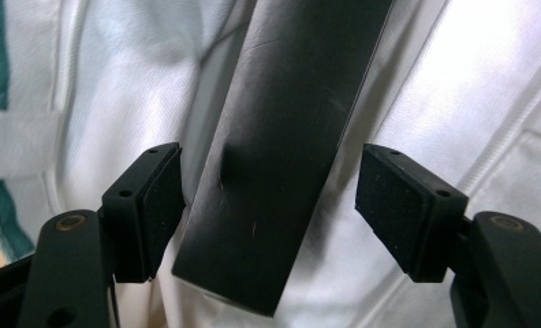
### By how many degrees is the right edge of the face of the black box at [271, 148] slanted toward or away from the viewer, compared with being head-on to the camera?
toward by 6°

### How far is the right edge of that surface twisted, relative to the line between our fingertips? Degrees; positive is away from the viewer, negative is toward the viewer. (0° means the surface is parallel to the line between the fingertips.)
-10

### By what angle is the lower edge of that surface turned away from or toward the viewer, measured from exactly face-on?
away by 4°

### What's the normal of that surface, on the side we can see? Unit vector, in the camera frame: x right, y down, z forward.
x=-0.11, y=0.13, z=-0.99

